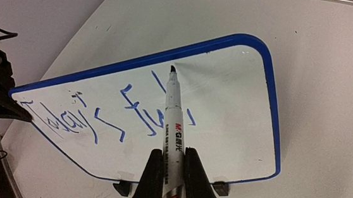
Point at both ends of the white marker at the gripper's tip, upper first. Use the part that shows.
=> (x=173, y=66) and (x=174, y=197)
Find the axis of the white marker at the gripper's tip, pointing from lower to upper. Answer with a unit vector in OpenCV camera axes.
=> (-0.02, -0.74, 0.67)
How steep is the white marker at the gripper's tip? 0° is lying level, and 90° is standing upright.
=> 13°.
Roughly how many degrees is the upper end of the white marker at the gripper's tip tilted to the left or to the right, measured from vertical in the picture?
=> 0°.
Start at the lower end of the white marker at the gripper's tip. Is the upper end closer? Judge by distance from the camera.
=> No.
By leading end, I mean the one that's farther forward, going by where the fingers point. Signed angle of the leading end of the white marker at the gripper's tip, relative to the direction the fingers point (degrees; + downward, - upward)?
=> -8
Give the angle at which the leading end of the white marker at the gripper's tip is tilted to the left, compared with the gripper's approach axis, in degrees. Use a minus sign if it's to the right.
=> 0
